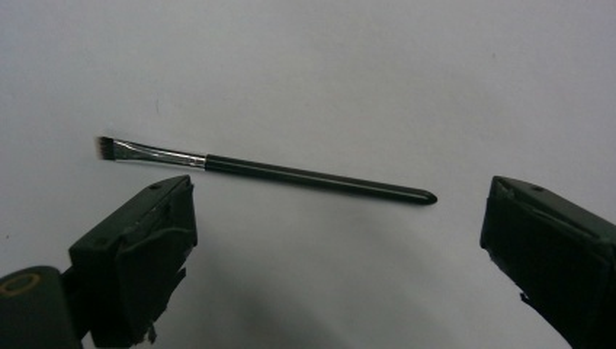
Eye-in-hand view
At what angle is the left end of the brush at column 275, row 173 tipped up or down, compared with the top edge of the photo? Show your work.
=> Ends: left column 96, row 145; right column 436, row 199
Result: up by 9 deg
